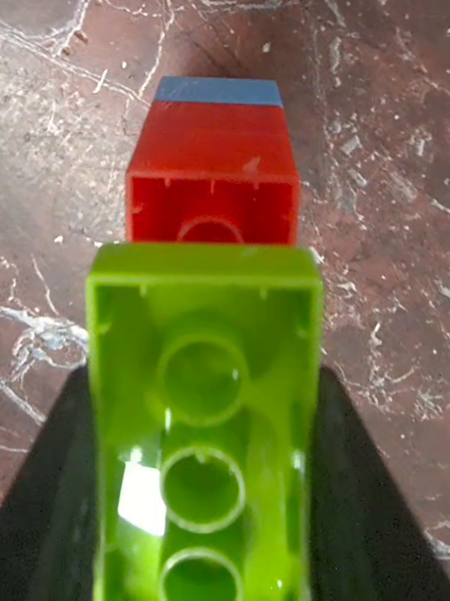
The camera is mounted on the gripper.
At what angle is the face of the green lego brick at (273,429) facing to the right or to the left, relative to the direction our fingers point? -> 3 deg to the left.
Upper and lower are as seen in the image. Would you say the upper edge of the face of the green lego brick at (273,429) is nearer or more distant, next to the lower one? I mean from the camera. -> Nearer.
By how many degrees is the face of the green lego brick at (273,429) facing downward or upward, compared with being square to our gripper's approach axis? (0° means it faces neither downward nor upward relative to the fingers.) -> 19 deg upward.
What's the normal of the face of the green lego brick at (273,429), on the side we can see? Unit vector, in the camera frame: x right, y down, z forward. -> x=-0.01, y=0.48, z=-0.88
